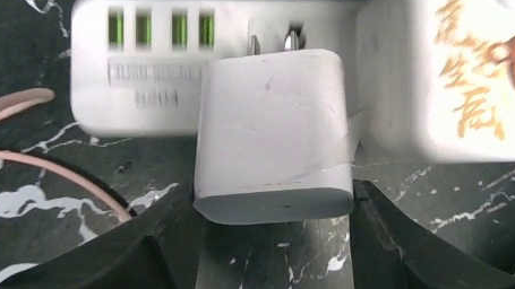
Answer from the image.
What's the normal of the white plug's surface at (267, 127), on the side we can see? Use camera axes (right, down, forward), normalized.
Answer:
x=-0.15, y=-0.35, z=-0.93
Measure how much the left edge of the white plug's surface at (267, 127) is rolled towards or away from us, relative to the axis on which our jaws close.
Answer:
5° away from us.
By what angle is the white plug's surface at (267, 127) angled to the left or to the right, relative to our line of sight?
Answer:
8° to the left.
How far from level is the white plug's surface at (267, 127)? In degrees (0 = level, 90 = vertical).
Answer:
23°.
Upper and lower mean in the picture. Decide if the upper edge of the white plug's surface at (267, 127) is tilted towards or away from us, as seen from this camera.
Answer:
Away from us.
